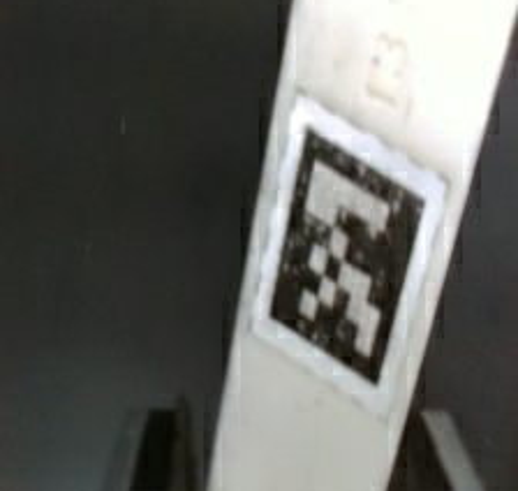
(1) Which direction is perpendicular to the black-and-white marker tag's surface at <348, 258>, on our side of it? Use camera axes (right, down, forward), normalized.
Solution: x=-0.14, y=0.22, z=-0.96
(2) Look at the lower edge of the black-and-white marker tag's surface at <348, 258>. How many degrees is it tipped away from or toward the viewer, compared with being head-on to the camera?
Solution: away by 14 degrees
